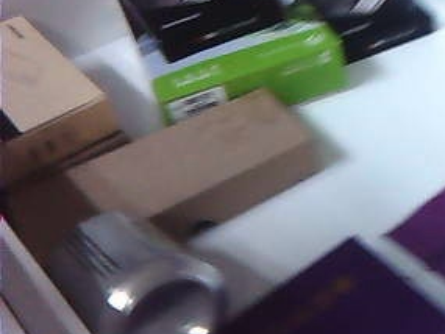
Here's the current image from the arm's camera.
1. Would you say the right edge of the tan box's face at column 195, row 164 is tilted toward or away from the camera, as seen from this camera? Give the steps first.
Normal (right, down, forward): (-0.23, -0.72, -0.66)
Result: Toward.
